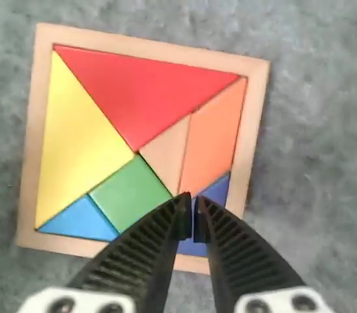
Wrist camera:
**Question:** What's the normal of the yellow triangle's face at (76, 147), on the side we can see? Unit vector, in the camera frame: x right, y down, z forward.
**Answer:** (-0.11, 0.10, -0.99)

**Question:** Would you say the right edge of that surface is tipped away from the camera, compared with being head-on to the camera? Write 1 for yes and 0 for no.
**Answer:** 0

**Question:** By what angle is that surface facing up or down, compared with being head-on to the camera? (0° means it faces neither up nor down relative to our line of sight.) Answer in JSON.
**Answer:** {"direction": "down", "degrees": 4}

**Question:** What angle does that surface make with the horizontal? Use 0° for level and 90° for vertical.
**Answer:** 0°

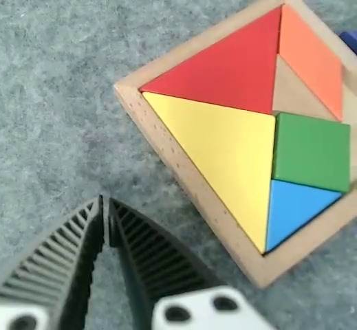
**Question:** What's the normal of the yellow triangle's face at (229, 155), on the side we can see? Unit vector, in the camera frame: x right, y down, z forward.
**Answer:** (0.13, -0.27, -0.95)

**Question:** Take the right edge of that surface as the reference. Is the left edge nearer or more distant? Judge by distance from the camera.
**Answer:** nearer

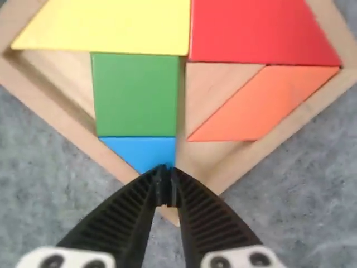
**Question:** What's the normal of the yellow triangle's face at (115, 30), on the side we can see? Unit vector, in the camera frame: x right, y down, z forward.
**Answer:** (0.06, 0.36, -0.93)

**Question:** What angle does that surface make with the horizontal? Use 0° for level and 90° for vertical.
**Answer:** 3°

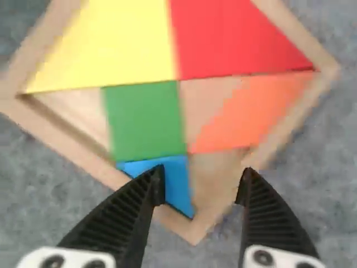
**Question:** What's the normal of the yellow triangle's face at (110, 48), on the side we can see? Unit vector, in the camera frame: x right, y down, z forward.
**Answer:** (0.08, 0.16, -0.98)

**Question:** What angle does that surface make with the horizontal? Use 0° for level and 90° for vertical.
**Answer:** 2°

